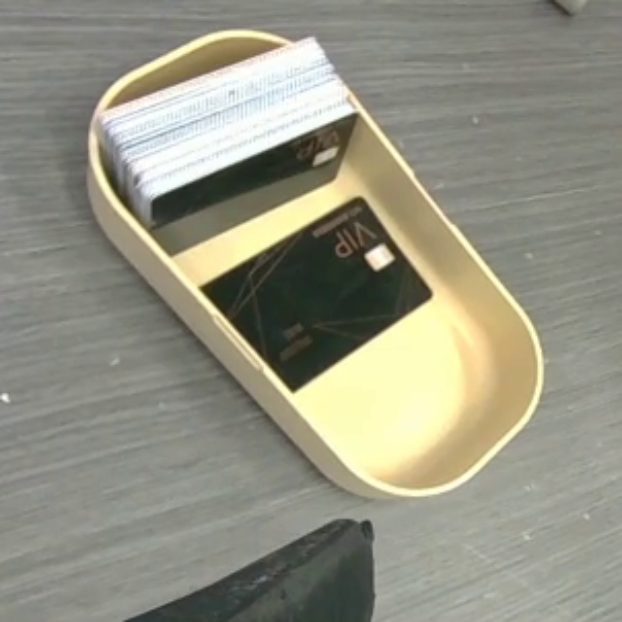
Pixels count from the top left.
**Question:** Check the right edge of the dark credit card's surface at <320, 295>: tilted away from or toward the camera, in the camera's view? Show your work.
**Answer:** Normal (right, down, forward): (0.24, -0.23, -0.94)
Result: Away

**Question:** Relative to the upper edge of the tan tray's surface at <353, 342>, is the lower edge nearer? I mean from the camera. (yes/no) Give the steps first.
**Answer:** Normal (right, down, forward): (0.24, -0.23, -0.94)
Result: Yes

